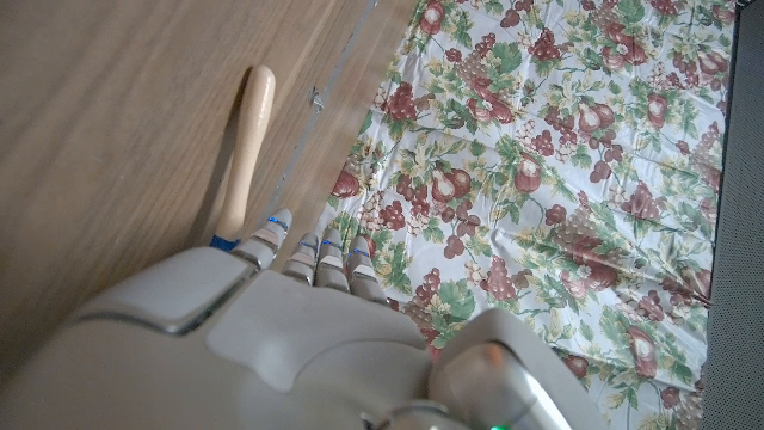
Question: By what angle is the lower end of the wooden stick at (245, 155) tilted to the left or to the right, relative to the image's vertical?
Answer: left by 12°

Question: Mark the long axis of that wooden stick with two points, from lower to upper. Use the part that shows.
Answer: (227, 240) and (264, 66)

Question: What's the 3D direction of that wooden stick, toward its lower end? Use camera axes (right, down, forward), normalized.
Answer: x=-0.26, y=0.96, z=0.05

